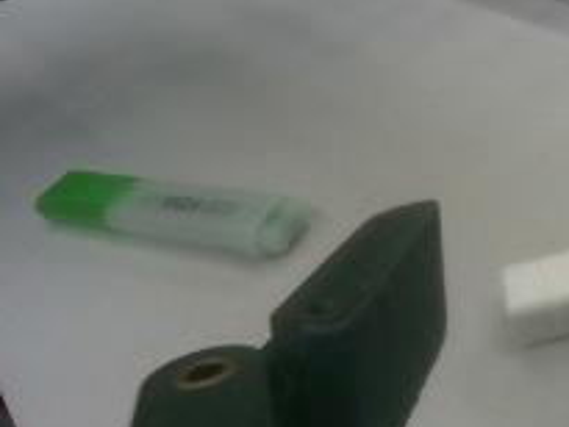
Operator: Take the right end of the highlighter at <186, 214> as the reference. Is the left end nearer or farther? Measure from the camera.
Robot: Farther
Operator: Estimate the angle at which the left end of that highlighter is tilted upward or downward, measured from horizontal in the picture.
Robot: 8° upward
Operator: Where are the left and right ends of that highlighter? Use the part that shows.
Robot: <38, 195> and <306, 230>
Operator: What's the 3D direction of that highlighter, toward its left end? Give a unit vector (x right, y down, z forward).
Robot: [-0.76, -0.11, 0.64]
